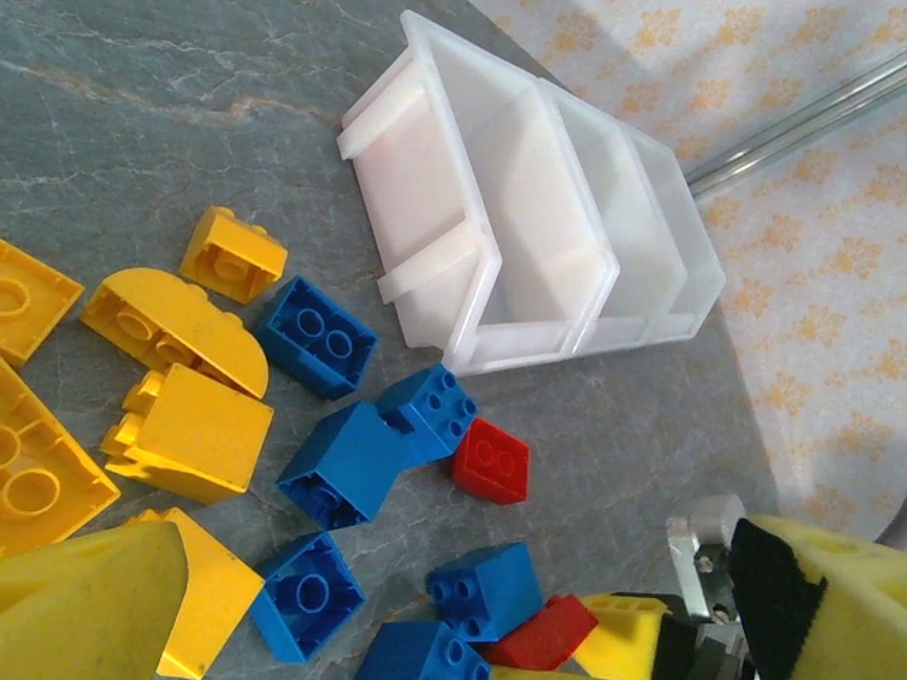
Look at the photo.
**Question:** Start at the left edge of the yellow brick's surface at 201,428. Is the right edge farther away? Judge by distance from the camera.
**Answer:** yes

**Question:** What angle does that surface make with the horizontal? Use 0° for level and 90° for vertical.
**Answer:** 1 degree

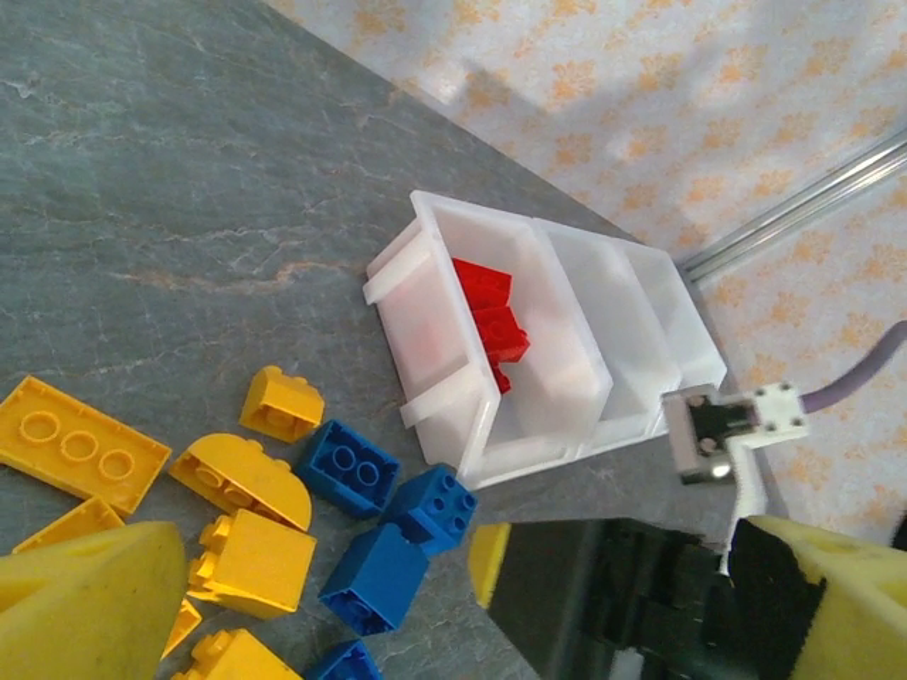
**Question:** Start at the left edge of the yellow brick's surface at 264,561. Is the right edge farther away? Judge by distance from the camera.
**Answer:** yes

